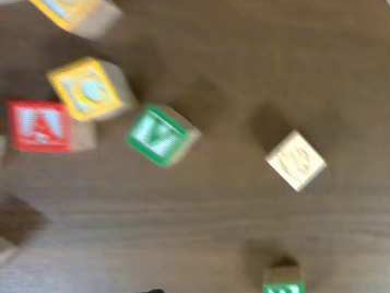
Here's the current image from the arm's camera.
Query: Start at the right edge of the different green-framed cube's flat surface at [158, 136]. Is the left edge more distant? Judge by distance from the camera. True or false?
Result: True
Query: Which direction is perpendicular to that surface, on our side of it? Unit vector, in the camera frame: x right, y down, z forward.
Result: x=-0.24, y=0.11, z=-0.96
